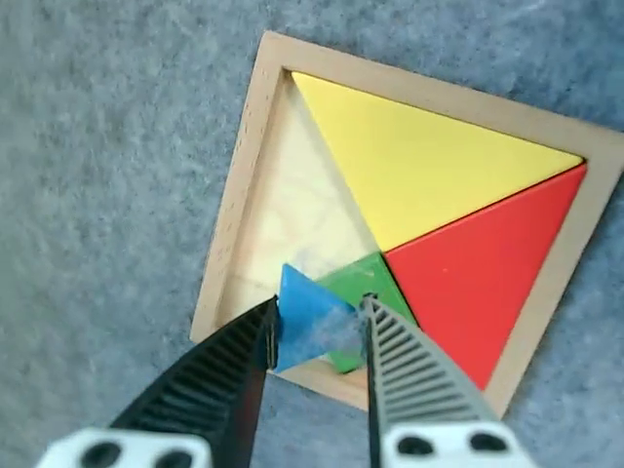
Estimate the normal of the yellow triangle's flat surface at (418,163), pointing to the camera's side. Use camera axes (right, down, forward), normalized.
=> (-0.20, 0.22, -0.95)
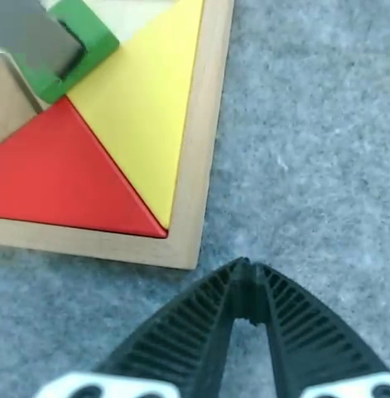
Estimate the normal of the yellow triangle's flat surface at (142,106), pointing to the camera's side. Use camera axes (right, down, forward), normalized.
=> (-0.27, -0.13, -0.95)
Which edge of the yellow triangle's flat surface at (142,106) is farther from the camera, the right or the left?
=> left
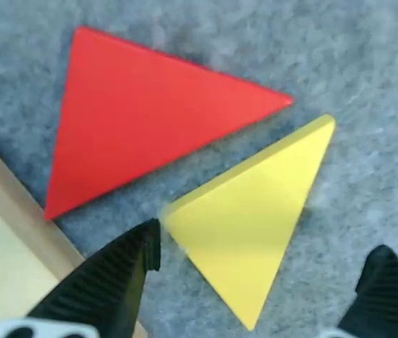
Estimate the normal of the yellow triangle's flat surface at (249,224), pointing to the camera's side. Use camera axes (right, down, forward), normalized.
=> (0.03, 0.40, -0.92)
